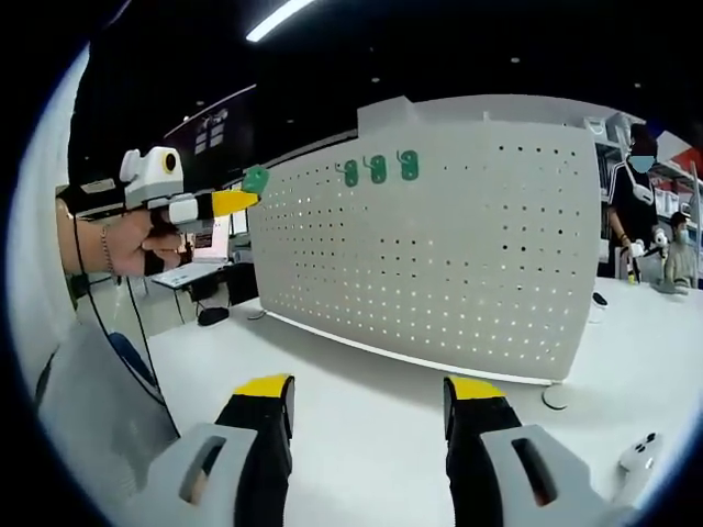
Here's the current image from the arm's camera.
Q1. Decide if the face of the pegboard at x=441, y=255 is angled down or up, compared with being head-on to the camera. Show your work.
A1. Normal (right, down, forward): [-0.58, 0.20, -0.79]
Result: down

